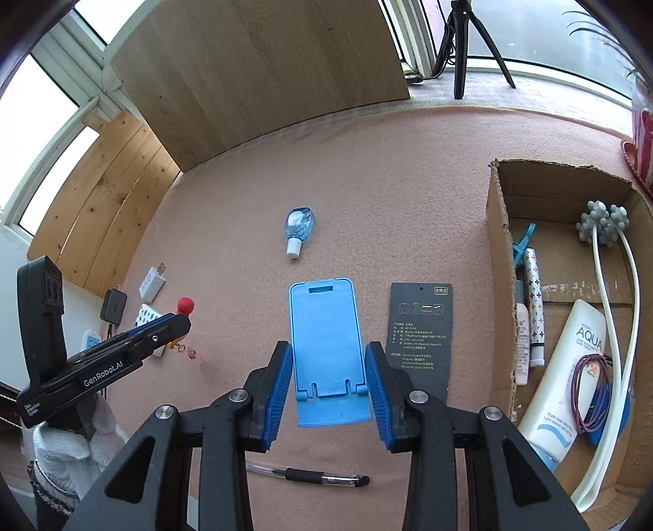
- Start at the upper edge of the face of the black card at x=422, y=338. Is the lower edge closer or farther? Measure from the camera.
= closer
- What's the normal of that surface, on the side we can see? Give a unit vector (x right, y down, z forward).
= (-0.39, -0.46, -0.80)
